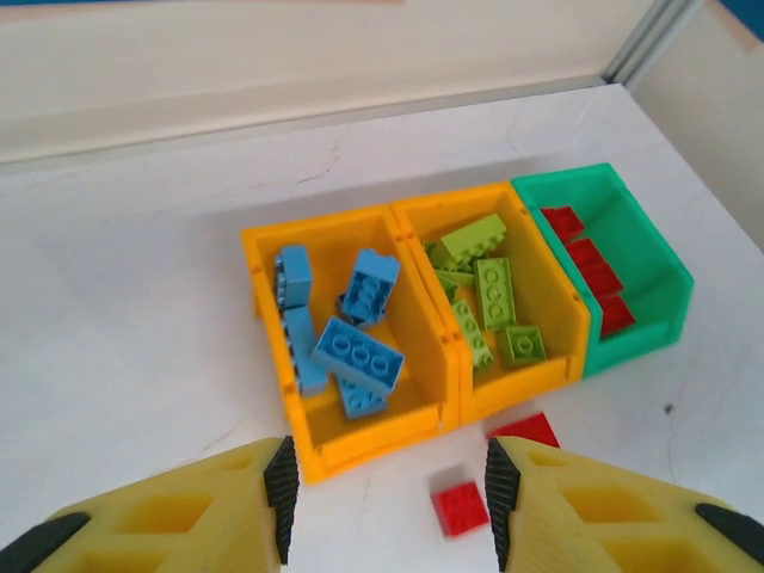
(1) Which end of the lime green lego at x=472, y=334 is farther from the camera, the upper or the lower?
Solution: Lower.
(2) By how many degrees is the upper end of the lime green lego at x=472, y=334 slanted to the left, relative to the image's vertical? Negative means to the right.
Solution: 24
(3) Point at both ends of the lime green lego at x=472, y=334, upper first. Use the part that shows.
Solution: x=457, y=301 and x=487, y=368
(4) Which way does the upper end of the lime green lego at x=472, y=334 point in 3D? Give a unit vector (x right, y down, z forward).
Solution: x=-0.42, y=-0.90, z=-0.07
